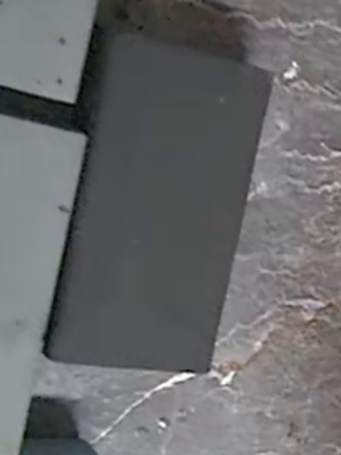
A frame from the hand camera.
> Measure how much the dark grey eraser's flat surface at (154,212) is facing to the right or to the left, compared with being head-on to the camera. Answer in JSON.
{"direction": "right", "degrees": 20}
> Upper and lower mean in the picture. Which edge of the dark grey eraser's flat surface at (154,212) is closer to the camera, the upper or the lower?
upper
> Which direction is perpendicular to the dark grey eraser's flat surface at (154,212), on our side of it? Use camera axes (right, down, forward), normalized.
(0.34, 0.23, -0.91)
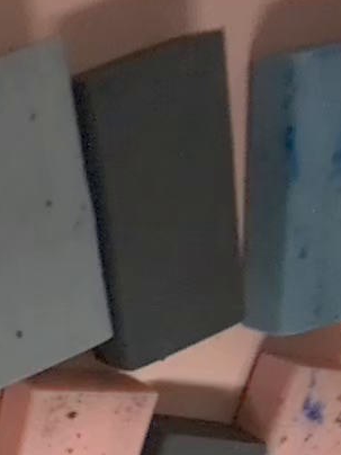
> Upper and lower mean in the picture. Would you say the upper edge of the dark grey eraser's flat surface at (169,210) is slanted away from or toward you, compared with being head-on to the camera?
toward
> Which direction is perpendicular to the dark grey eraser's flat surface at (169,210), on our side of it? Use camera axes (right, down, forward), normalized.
(0.65, 0.16, -0.74)
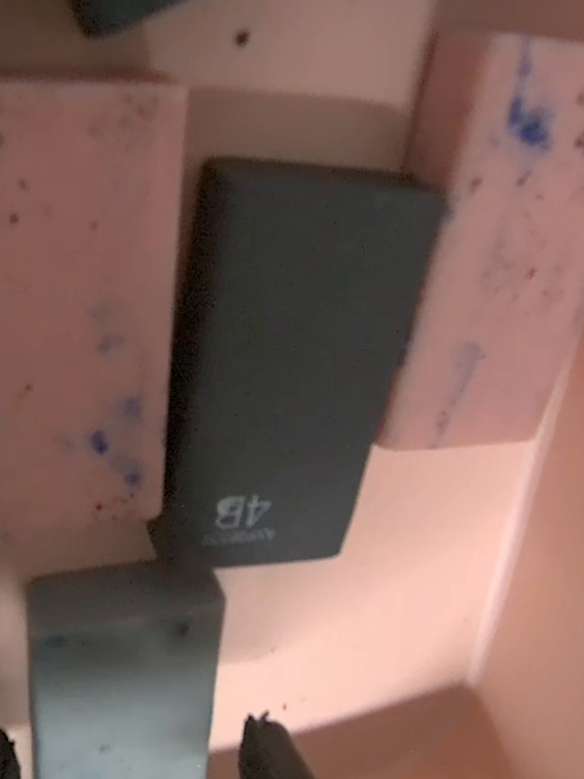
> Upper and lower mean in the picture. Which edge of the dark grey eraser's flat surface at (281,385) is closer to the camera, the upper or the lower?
upper
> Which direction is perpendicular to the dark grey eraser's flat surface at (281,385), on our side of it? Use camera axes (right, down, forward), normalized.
(0.41, 0.44, -0.80)
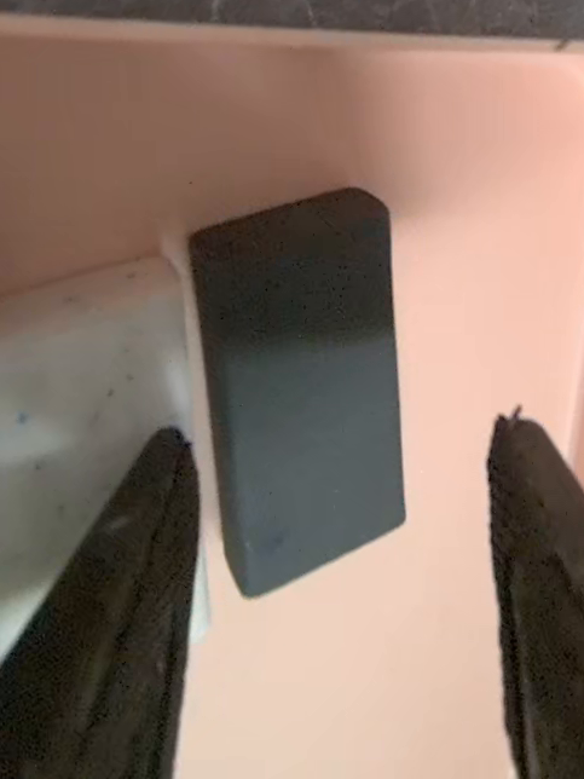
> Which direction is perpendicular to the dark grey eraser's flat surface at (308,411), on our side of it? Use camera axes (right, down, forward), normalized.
(0.42, 0.50, -0.76)
